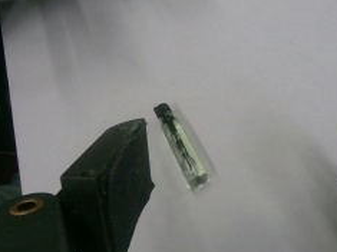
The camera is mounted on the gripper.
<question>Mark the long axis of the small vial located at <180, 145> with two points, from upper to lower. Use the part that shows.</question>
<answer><160, 104> and <200, 184></answer>
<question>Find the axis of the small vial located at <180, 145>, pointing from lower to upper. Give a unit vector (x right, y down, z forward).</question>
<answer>(-0.37, -0.76, 0.53)</answer>
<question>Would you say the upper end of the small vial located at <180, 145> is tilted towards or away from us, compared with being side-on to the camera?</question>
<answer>away from us</answer>
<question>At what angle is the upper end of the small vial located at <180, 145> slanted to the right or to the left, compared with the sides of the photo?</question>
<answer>27 deg to the left</answer>
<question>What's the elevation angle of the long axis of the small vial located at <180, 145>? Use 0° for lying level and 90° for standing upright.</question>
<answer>8 deg</answer>
